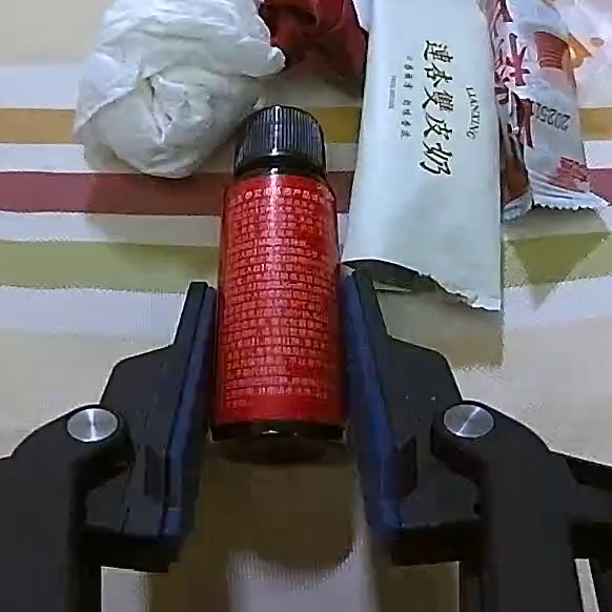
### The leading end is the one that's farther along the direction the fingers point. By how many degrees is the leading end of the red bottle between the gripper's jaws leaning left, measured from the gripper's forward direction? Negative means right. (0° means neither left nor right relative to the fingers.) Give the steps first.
Ends: upper x=281, y=106; lower x=280, y=462
Axis, lower to upper (right, down, forward): x=-0.02, y=-0.91, z=0.41
Fingers: x=-0.05, y=-0.50, z=0.87
Result: -1

